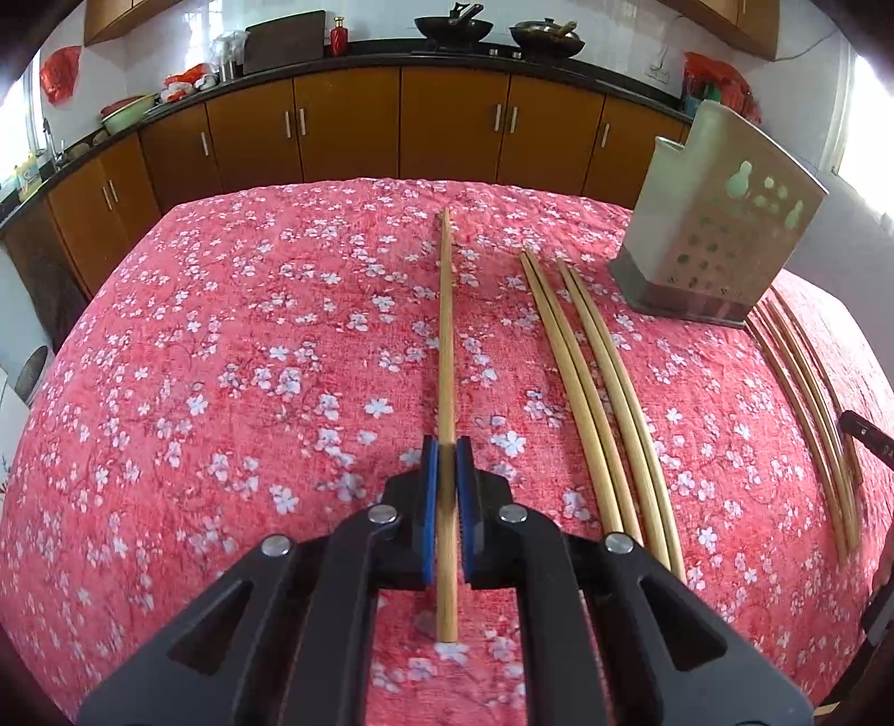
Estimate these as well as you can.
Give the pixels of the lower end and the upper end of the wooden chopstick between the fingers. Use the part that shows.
[447, 642] and [445, 208]
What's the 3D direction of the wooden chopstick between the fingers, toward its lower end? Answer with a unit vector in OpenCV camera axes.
[0.00, 0.78, -0.63]
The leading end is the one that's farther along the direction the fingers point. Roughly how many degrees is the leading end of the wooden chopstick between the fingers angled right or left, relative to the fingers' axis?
0 degrees
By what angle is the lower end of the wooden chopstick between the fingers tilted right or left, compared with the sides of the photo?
0 degrees
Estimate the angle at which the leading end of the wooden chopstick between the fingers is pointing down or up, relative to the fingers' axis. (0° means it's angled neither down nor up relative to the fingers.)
up by 36 degrees
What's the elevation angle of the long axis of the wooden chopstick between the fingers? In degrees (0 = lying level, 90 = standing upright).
1 degree
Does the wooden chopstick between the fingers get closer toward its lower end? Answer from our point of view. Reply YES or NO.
YES
